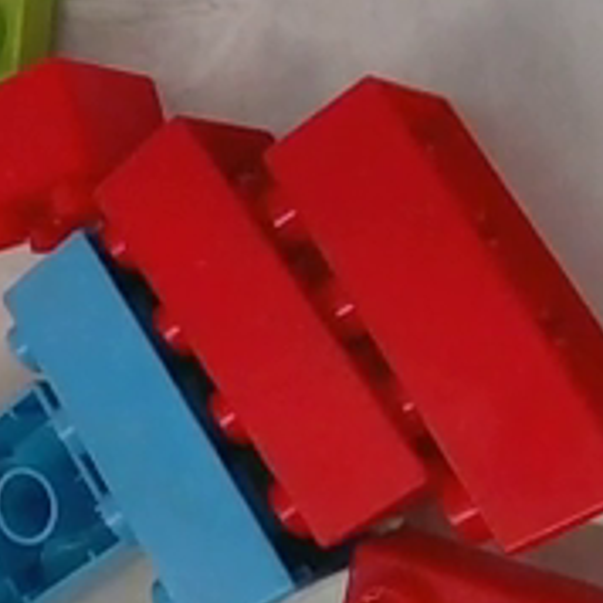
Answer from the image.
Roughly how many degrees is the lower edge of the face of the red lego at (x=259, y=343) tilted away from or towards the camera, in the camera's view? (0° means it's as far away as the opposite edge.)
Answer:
2° away
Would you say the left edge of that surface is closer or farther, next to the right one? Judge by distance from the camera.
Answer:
Farther
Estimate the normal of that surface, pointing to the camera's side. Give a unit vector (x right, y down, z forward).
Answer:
[-0.40, 0.01, -0.92]
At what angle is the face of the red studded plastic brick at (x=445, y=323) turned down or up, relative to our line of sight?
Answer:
1° down
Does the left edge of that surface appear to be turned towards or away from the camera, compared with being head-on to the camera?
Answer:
Away
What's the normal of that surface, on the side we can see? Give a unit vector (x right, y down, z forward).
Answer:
[-0.38, 0.00, -0.92]
